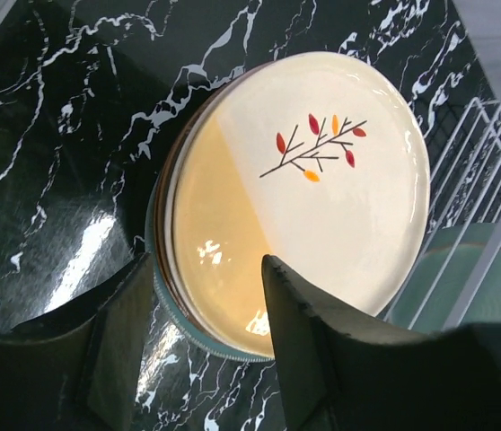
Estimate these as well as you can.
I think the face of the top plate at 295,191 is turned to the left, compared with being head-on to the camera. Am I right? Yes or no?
no

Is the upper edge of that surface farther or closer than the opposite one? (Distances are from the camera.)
closer

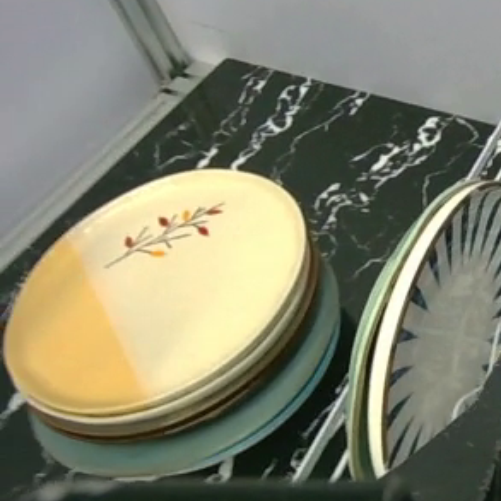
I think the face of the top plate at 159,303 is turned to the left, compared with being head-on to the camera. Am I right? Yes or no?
yes

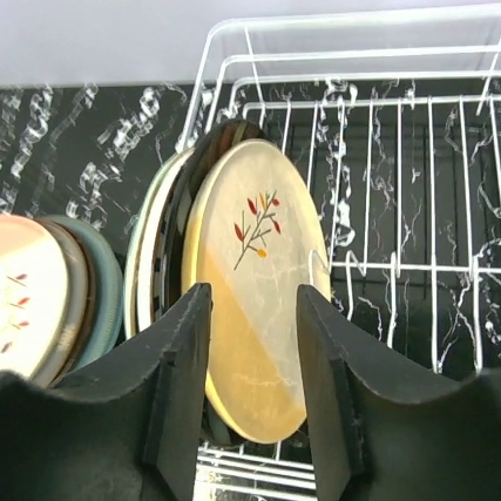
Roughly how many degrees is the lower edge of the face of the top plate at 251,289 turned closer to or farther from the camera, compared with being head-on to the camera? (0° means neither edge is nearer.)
closer by 7°

